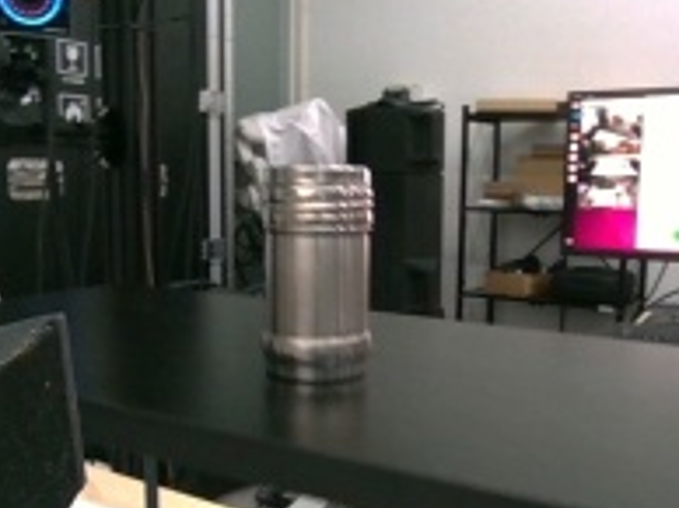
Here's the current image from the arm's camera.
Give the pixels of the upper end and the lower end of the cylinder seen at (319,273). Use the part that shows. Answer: (325,164) and (312,381)
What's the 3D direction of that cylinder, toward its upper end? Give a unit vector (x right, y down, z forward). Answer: [0.06, -0.99, -0.13]
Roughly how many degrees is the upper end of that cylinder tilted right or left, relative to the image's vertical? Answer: 3° right
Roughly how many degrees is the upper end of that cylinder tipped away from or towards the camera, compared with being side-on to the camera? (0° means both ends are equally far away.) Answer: 9° towards the camera
